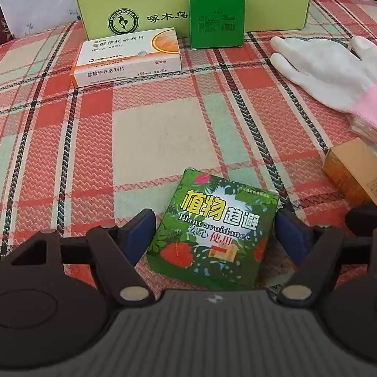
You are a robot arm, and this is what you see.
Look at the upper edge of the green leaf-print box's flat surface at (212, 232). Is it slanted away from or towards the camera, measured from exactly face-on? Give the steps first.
Normal (right, down, forward): (-0.08, -0.51, -0.86)
Result: away
